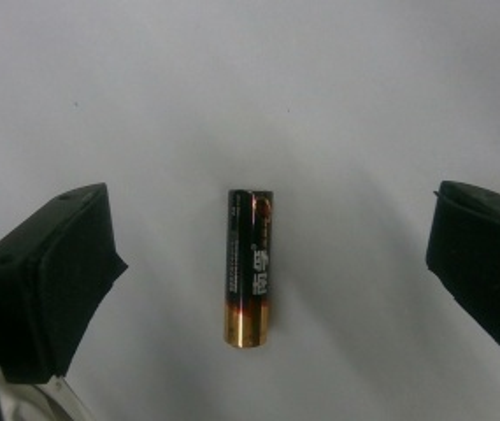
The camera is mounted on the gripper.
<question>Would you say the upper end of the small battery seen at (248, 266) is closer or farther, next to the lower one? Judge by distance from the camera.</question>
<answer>closer</answer>
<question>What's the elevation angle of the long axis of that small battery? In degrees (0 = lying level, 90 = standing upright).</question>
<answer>0°</answer>
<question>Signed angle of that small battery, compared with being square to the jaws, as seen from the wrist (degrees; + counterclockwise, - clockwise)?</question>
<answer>-1</answer>
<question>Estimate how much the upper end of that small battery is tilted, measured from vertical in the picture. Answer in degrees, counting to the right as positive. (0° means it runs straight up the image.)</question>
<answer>1</answer>
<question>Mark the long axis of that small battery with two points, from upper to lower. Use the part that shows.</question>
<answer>(249, 190) and (246, 346)</answer>
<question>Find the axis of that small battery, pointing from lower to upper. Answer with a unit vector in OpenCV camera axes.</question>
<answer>x=0.02, y=-1.00, z=-0.09</answer>
